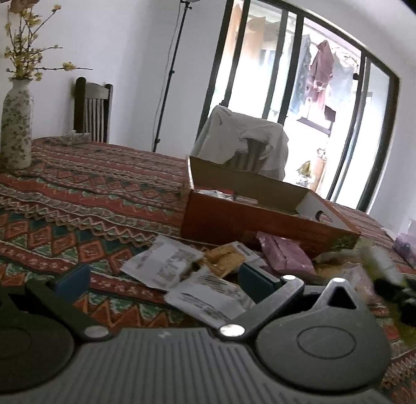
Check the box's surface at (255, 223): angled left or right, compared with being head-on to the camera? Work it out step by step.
Normal (right, down, forward): x=0.09, y=0.43, z=-0.90
Result: Right.
